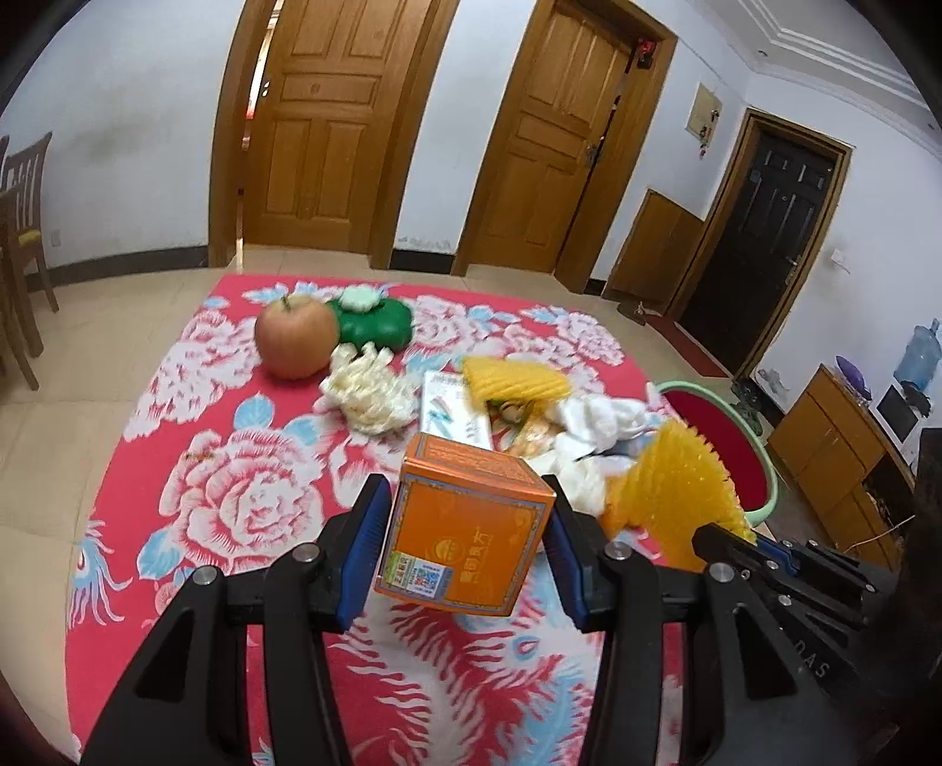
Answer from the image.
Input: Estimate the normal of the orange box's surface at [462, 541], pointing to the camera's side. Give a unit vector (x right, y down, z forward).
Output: (0.04, -0.01, -1.00)
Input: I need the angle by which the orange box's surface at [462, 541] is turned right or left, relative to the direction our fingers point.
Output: Right by 1 deg
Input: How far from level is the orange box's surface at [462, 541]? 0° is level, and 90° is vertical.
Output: 54 deg
